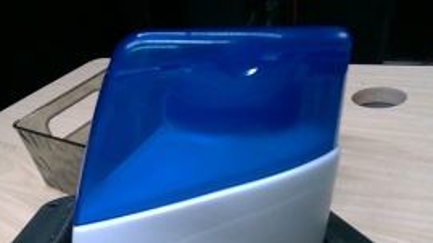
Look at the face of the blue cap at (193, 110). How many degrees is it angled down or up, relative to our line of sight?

down by 2°

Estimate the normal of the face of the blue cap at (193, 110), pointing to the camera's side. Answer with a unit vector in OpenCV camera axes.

[0.02, 0.07, -1.00]

